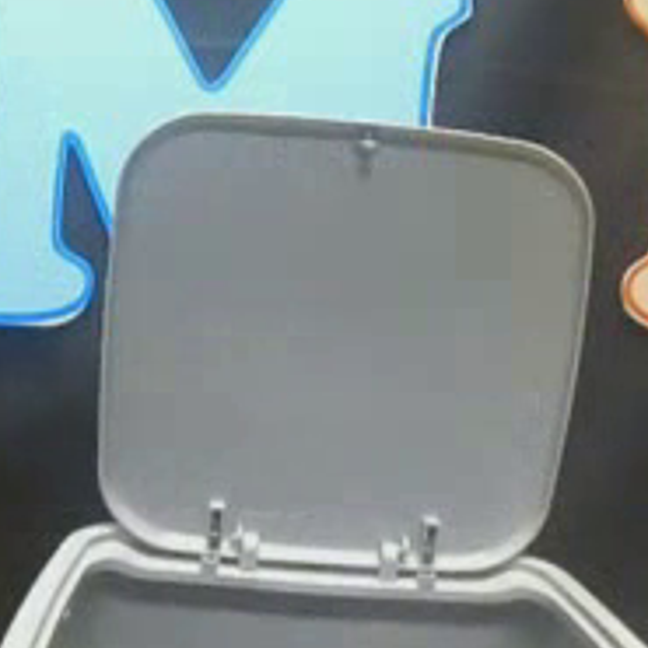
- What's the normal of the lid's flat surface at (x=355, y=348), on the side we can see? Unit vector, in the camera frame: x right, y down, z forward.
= (0.10, 0.19, -0.98)
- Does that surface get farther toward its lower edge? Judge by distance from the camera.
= Yep
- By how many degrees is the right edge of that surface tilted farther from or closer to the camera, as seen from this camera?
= 7° farther from the camera
